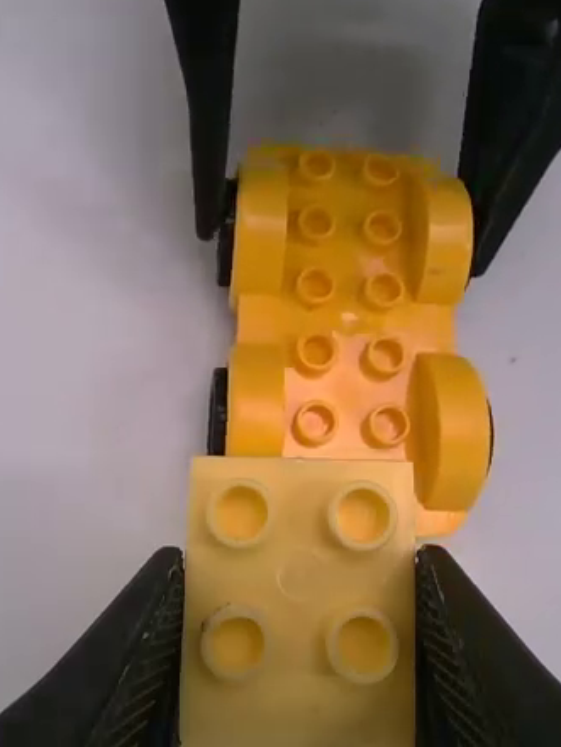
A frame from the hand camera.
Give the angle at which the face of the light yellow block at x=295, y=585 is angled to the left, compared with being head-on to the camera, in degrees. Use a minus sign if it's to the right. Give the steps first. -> Normal (right, down, forward): (0.00, -0.26, -0.97)
Result: -2
